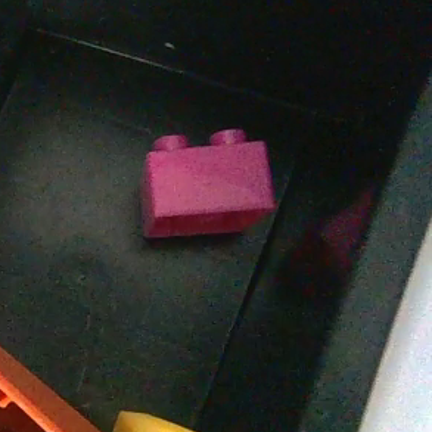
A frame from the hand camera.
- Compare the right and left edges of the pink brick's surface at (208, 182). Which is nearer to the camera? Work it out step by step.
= Normal (right, down, forward): x=0.17, y=-0.22, z=-0.96
Result: Left.
